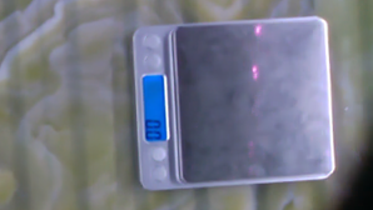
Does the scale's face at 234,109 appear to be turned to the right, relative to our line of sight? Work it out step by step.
Normal (right, down, forward): [0.34, -0.16, -0.93]
Result: yes
